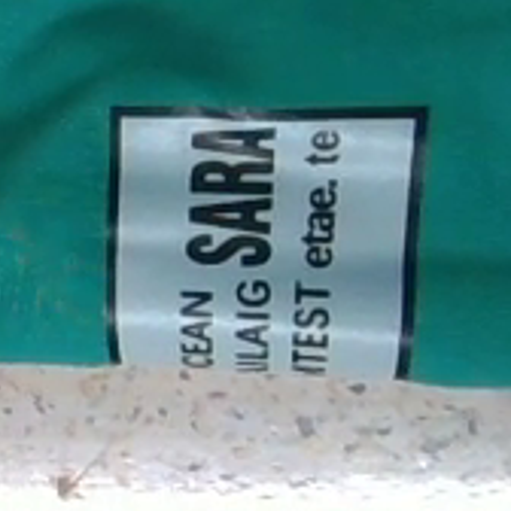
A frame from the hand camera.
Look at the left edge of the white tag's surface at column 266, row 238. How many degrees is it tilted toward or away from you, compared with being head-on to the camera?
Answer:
Away from me by 2°.
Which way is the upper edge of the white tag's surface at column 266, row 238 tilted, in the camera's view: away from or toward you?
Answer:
Toward me.
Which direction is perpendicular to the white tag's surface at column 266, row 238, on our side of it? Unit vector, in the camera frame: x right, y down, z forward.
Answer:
(-0.05, 0.17, -0.98)
